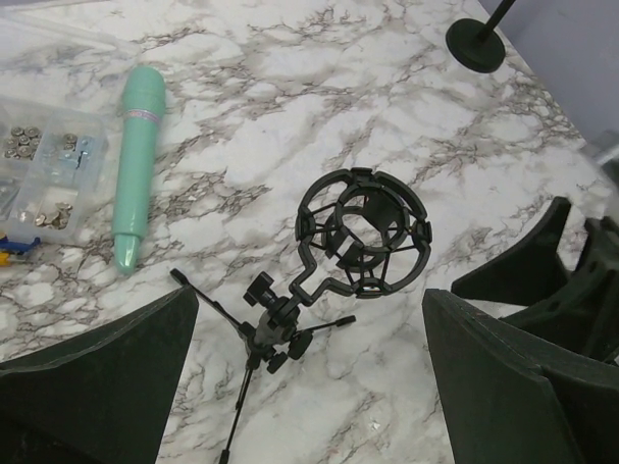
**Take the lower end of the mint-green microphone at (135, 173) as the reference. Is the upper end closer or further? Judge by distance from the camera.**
further

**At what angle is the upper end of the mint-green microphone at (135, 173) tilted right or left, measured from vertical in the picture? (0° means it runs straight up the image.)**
7° right

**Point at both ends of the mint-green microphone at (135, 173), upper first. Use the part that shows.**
(148, 67) and (123, 273)

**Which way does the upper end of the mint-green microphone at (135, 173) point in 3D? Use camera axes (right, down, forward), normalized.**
[-0.02, -0.94, 0.33]

